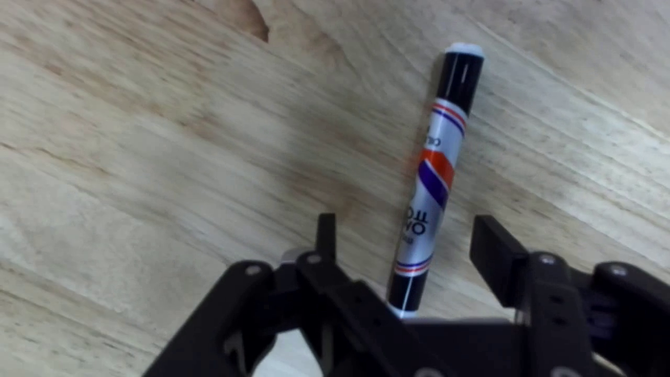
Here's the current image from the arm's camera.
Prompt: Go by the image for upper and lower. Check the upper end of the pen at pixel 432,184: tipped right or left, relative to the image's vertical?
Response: right

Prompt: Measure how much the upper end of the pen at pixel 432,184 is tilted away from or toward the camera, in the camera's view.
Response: 9 degrees toward

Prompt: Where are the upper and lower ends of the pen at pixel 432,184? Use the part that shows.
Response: 467,43 and 399,317

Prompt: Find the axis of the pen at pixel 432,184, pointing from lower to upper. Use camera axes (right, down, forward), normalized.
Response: (0.19, -0.96, -0.21)

